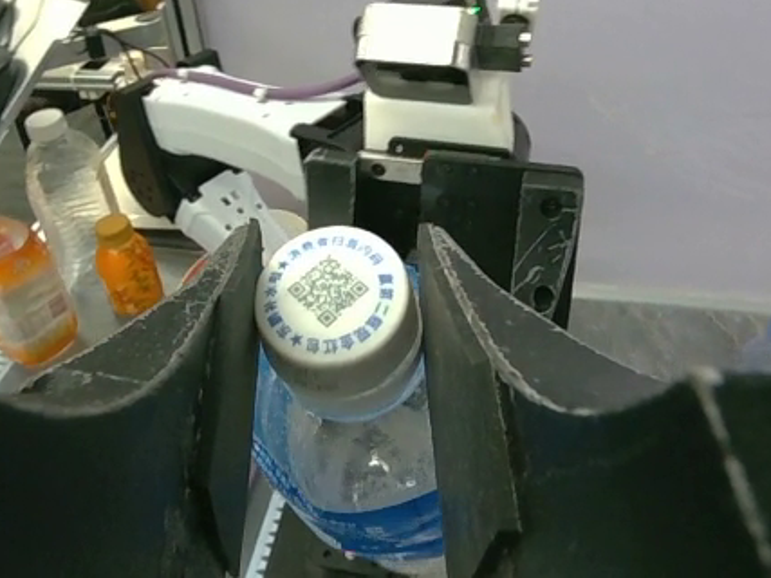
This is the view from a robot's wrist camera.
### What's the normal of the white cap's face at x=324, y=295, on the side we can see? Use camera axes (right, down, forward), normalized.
[-0.16, -0.49, -0.86]

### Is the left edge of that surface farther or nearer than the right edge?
farther

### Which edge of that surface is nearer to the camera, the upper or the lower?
lower

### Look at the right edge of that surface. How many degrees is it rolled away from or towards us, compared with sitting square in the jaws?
11° towards

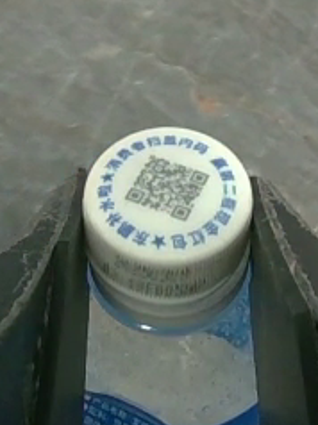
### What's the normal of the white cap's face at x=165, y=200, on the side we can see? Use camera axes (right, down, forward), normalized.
[0.05, -0.57, -0.82]

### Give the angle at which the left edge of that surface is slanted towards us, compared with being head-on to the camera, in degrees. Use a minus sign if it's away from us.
4

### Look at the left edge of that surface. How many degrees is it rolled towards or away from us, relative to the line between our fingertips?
5° towards

